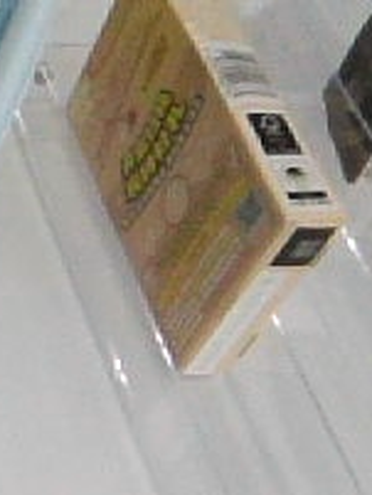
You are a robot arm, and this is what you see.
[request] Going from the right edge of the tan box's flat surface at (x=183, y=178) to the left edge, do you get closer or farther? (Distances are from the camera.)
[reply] farther
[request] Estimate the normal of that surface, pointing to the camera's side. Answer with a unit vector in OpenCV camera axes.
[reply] x=-0.84, y=-0.03, z=-0.55
